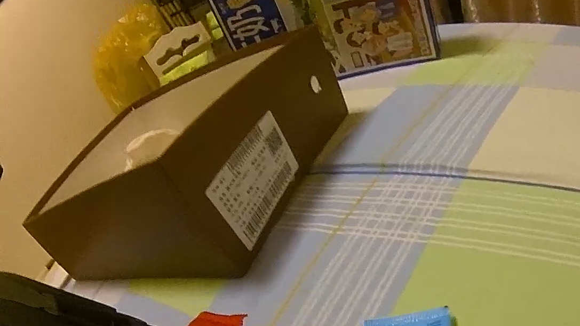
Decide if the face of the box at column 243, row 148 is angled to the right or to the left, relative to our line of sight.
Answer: Right.
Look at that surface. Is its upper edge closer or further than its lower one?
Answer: Further.
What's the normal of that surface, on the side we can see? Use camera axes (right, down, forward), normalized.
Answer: (0.81, -0.11, -0.58)
